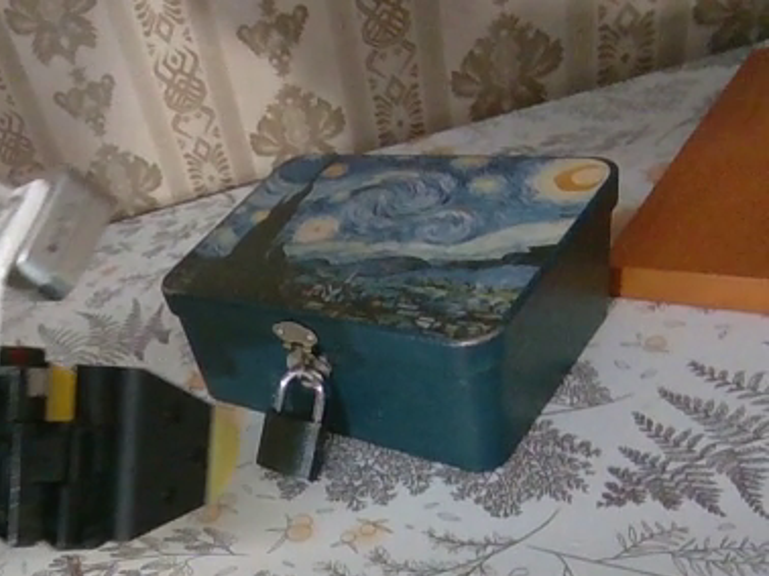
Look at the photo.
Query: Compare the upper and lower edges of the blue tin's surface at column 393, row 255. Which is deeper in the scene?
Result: The upper edge.
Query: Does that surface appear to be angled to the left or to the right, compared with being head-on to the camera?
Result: Left.
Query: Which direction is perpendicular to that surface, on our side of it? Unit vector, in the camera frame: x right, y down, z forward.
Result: (-0.17, -0.81, -0.56)
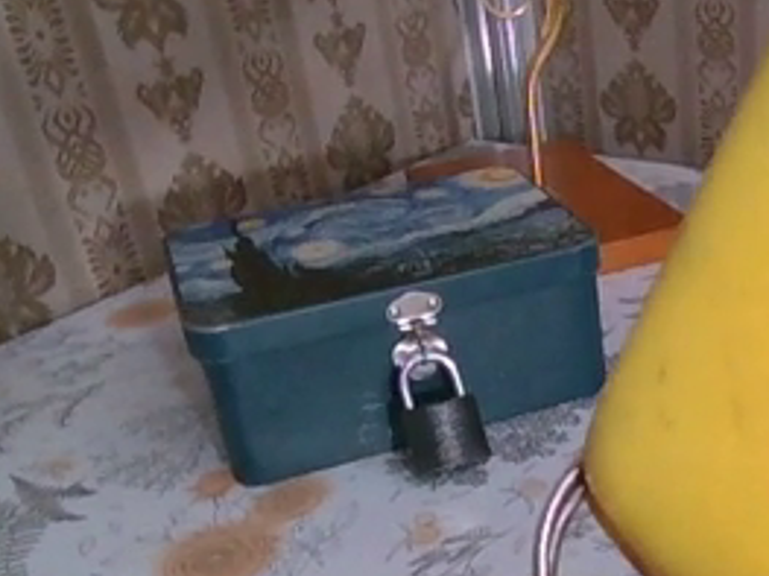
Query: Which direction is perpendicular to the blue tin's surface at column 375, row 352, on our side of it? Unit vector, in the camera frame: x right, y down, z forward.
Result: (0.23, 0.37, -0.90)
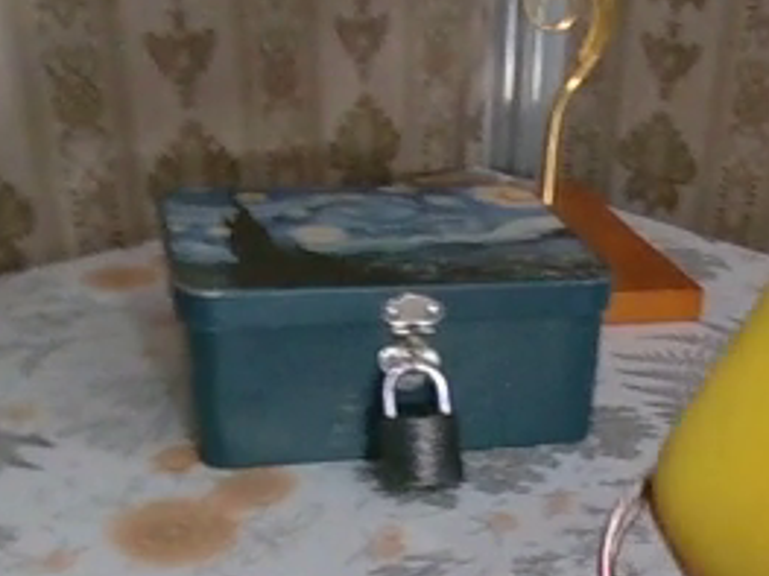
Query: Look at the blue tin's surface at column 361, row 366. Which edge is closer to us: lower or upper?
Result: The upper edge.
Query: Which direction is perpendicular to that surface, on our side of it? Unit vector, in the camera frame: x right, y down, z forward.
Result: (0.19, 0.38, -0.90)
